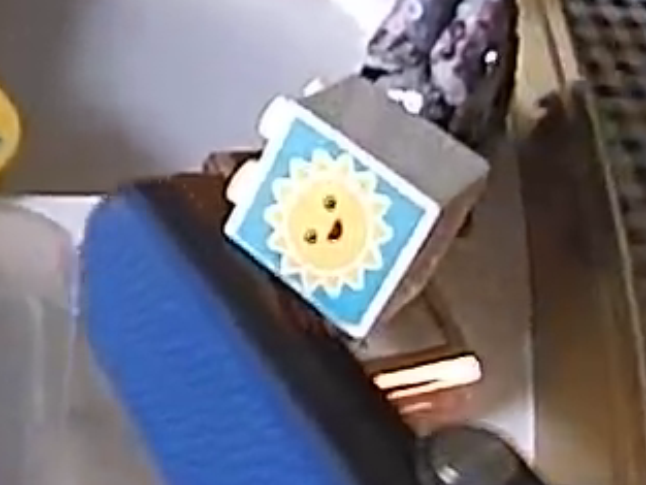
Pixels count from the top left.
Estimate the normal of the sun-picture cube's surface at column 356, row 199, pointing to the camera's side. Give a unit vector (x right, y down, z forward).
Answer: [-0.47, 0.31, -0.83]
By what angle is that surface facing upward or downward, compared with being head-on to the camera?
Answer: 19 degrees down
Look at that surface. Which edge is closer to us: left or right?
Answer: right
